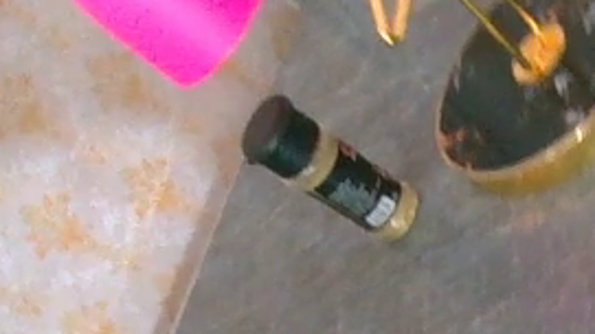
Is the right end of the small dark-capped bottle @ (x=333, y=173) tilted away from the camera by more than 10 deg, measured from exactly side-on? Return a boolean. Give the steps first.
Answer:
Ends: right (x=410, y=224); left (x=250, y=119)
Axis, left to right (right, down, forward): x=0.78, y=0.47, z=0.42
Result: true
